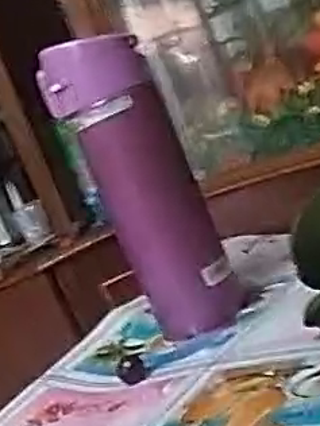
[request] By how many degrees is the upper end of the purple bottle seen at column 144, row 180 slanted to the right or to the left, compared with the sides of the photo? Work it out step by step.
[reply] Ends: upper column 79, row 31; lower column 212, row 330
Result: 24° left.
